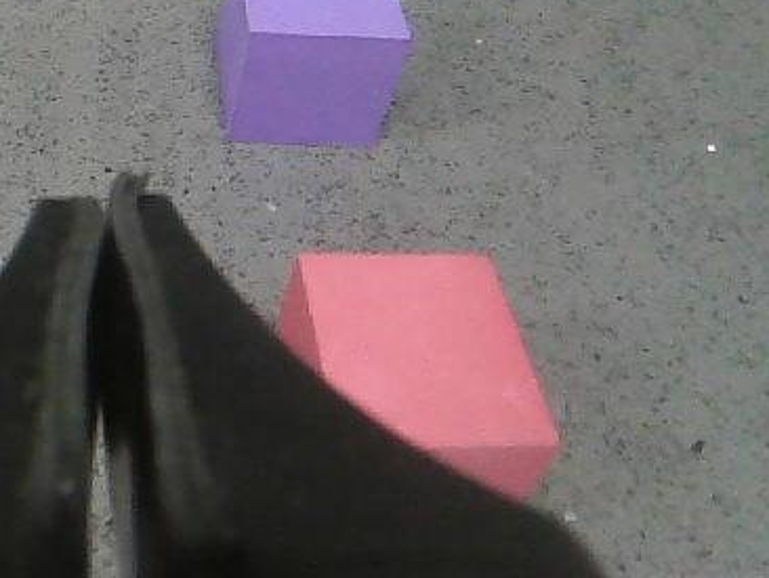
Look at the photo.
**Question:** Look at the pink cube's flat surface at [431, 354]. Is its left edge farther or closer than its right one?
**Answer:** Closer.

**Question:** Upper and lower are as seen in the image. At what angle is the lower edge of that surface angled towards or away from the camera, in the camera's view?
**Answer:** 34° towards the camera.

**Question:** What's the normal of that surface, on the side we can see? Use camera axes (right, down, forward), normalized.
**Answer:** (0.24, -0.58, -0.78)

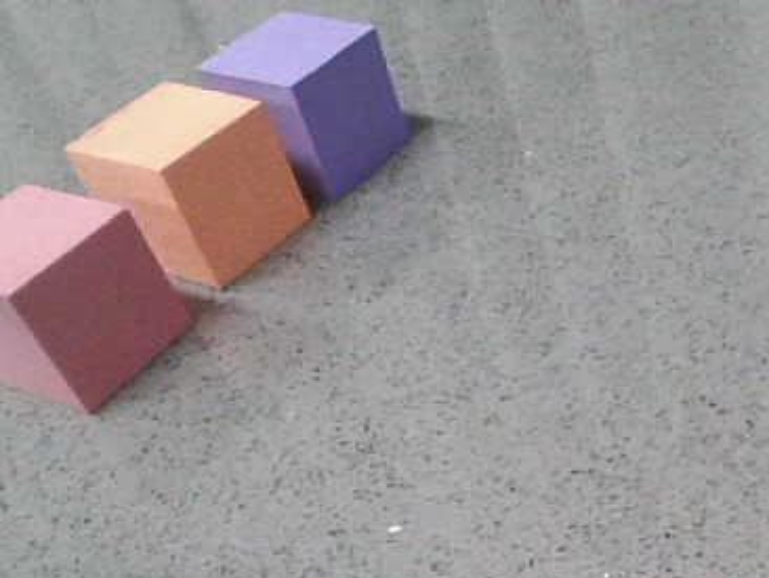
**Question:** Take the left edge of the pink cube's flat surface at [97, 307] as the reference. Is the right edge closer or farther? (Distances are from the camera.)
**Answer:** Farther.

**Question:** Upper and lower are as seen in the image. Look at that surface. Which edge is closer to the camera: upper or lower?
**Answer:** The upper edge.

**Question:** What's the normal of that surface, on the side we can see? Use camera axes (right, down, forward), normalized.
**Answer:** (0.75, 0.18, -0.64)

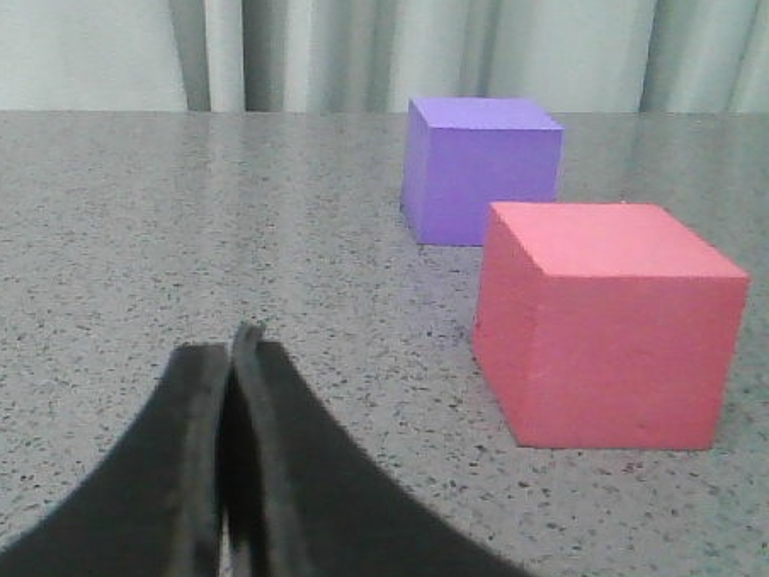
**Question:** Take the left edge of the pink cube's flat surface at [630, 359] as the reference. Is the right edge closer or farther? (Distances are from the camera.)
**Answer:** Farther.

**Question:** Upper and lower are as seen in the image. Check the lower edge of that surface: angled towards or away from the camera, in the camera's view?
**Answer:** Away from the camera.

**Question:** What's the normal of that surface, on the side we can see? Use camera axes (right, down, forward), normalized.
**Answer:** (0.14, 0.44, -0.88)

